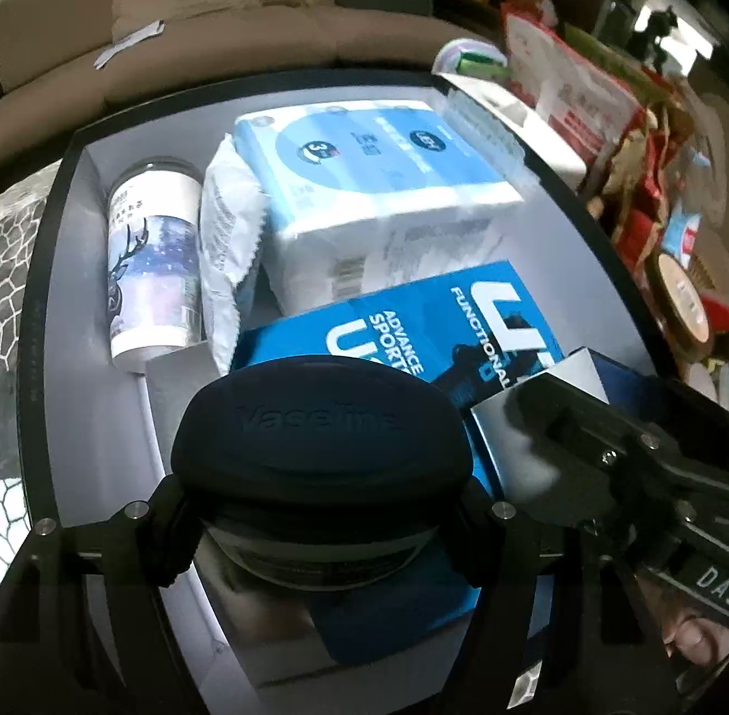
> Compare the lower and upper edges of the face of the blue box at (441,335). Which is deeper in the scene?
The upper edge
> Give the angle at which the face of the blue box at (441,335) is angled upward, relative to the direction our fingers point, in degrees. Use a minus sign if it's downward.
39
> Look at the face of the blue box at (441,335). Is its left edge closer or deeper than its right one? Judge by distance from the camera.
Closer
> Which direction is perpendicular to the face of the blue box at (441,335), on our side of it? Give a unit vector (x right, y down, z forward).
[0.18, -0.40, -0.90]
